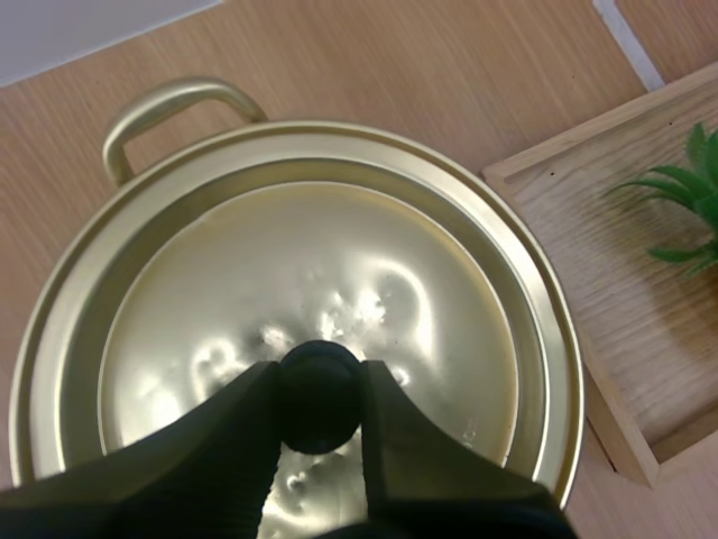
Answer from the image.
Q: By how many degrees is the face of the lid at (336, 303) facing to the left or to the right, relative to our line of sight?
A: 1° right
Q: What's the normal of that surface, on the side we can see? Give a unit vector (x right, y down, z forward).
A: (0.06, -0.05, -1.00)
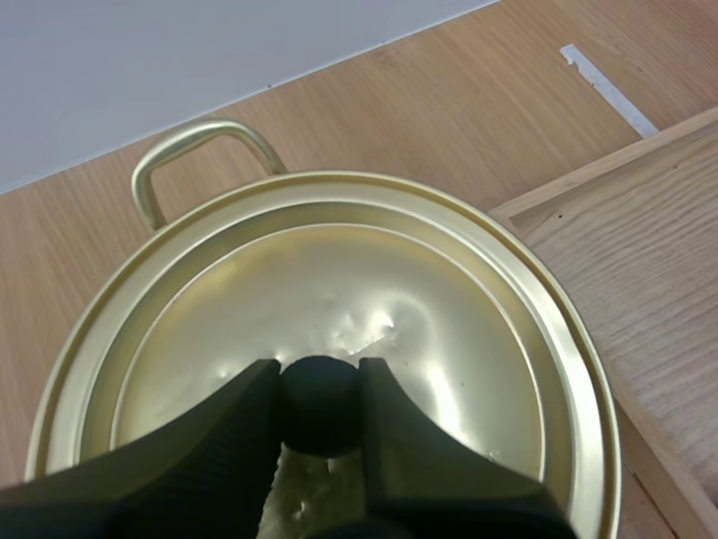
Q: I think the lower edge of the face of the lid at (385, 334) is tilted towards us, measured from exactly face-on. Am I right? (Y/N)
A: Y
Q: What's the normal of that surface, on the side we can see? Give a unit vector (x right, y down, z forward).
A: (-0.04, -0.35, -0.94)
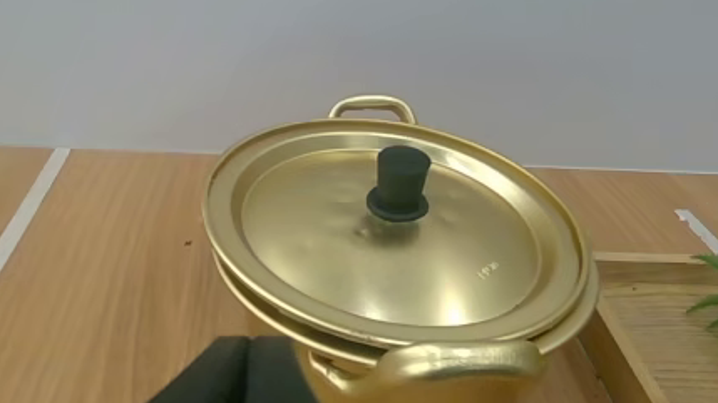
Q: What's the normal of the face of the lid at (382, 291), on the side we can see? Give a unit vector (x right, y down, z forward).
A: (0.10, -0.83, -0.54)
